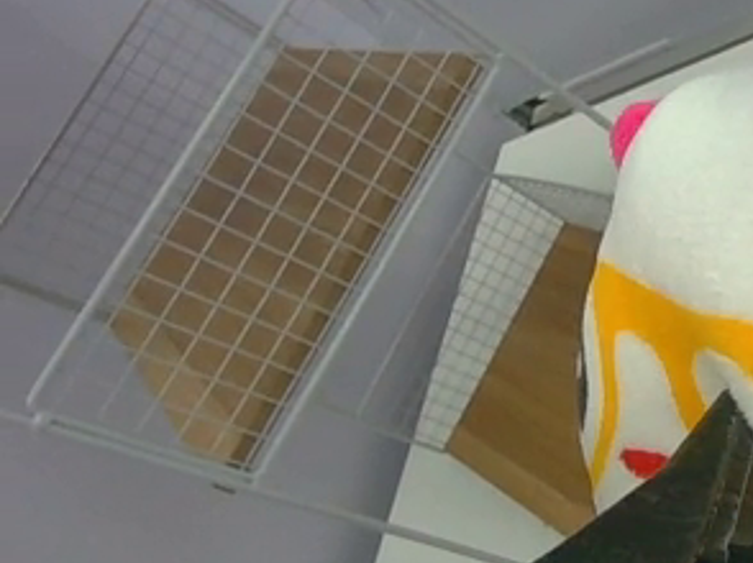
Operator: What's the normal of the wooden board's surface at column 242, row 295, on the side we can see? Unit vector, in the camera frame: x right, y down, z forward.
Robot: [0.27, 0.14, -0.95]
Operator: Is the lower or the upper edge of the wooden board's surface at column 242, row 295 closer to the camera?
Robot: the upper edge
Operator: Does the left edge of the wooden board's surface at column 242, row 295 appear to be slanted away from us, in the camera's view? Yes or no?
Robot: no
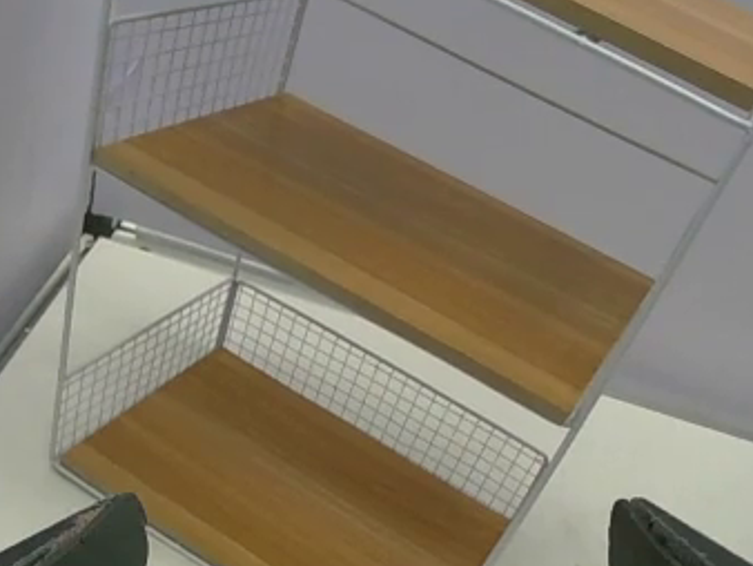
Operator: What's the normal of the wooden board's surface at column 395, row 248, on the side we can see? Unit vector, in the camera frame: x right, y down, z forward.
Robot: [0.27, -0.82, -0.50]
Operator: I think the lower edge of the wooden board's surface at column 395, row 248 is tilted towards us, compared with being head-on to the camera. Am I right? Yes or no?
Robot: yes
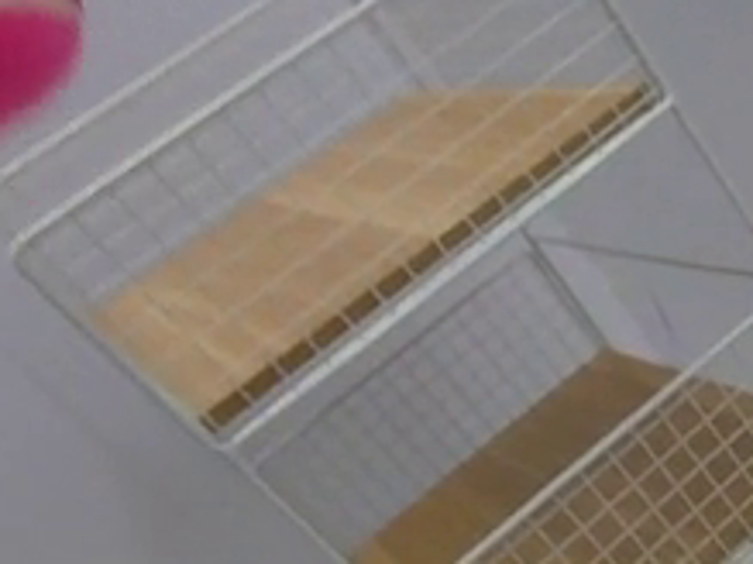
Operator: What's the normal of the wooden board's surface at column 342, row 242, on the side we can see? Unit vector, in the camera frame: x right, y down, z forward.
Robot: [-0.60, -0.77, -0.23]
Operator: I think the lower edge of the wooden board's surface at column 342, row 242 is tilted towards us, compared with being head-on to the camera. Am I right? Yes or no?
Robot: yes
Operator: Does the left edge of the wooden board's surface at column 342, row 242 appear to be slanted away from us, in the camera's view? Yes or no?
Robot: yes
